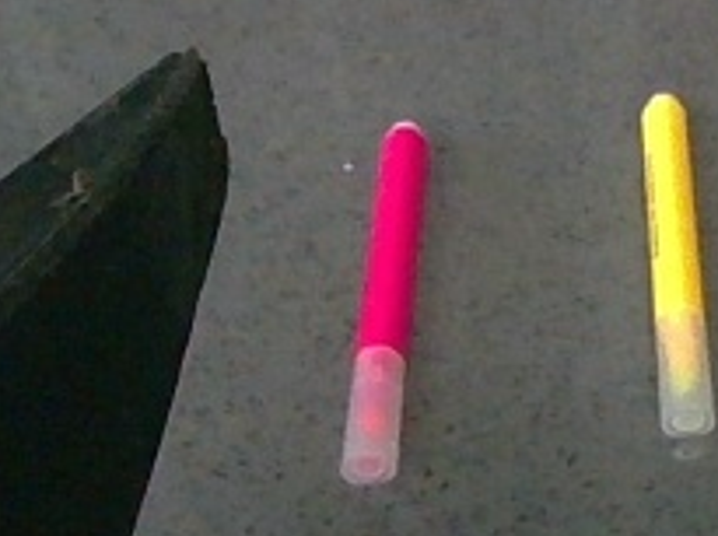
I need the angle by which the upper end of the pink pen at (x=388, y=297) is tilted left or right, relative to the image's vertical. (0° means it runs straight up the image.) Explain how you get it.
Ends: upper (x=408, y=123); lower (x=367, y=485)
Result: 6° right
